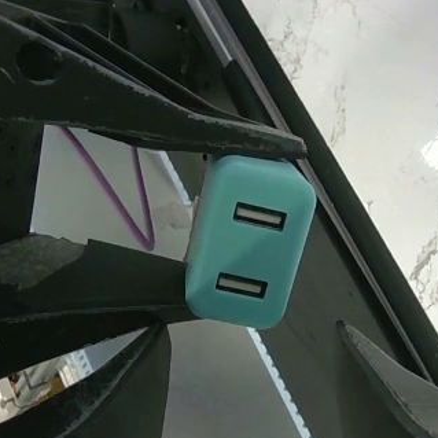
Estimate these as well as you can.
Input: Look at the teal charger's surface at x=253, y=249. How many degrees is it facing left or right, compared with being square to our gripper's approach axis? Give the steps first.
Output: Normal (right, down, forward): (0.00, 0.23, -0.97)
Fingers: (0.04, -0.71, 0.71)
Result: right by 4°
